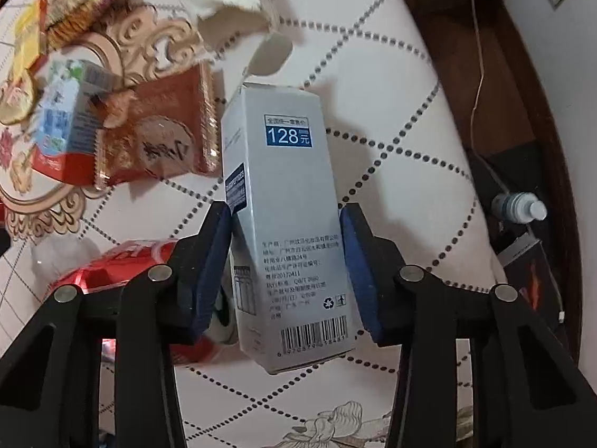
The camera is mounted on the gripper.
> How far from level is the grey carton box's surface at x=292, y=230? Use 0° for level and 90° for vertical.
40 deg
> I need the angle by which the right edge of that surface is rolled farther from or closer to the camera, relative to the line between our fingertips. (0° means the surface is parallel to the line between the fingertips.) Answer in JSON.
{"direction": "farther", "degrees": 22}
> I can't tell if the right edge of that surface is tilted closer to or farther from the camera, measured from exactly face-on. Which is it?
Farther
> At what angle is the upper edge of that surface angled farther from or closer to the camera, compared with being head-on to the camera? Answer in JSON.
{"direction": "farther", "degrees": 8}
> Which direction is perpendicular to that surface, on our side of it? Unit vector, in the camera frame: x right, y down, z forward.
[0.42, -0.14, -0.90]
